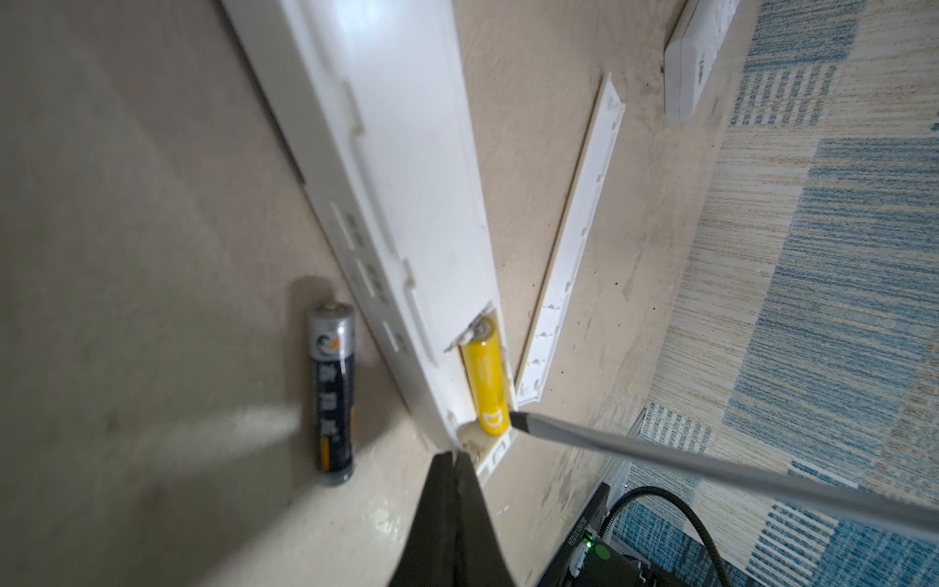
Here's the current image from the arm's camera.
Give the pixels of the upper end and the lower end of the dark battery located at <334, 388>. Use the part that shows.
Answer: <334, 302> and <333, 485>
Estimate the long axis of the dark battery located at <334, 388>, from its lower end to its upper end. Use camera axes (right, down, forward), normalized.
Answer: (0.12, -0.95, -0.29)
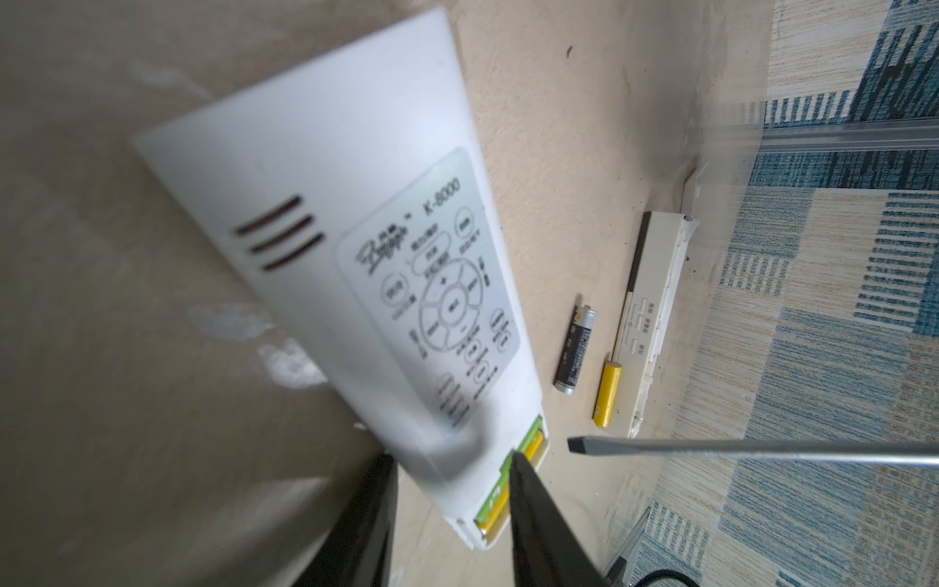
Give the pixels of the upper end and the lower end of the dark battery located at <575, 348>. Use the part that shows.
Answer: <587, 305> and <562, 392>
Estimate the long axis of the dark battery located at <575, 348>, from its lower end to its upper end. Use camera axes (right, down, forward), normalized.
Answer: (0.27, -0.96, -0.07)
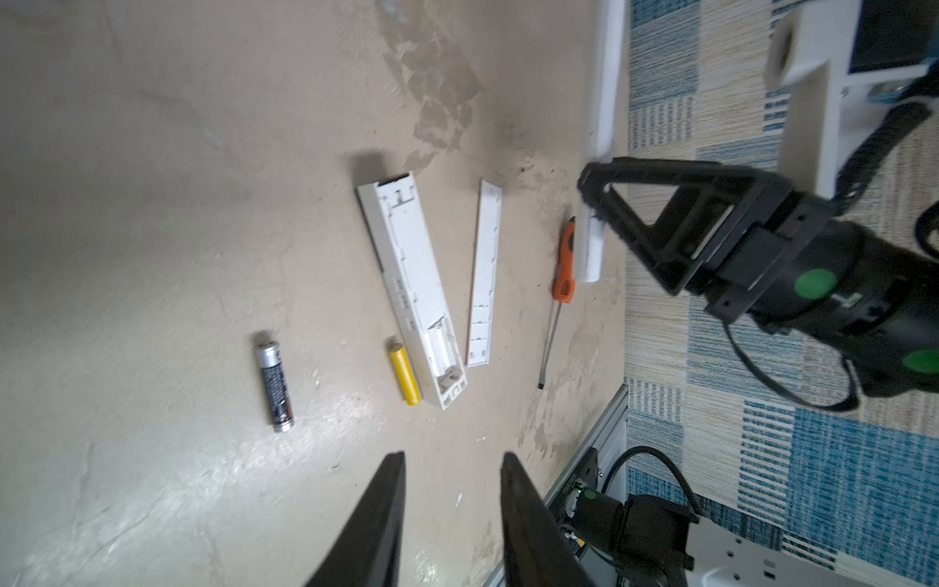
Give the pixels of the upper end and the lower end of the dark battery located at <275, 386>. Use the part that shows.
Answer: <267, 342> and <284, 431>
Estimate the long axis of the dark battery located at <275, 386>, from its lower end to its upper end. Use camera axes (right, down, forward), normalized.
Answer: (-0.09, -0.97, -0.21)
